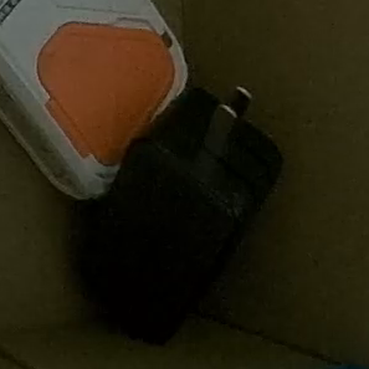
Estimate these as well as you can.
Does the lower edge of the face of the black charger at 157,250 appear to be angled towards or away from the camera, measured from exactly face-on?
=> away from the camera
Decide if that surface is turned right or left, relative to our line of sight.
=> left
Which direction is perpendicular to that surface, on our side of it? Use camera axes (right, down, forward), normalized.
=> [-0.35, 0.35, -0.87]
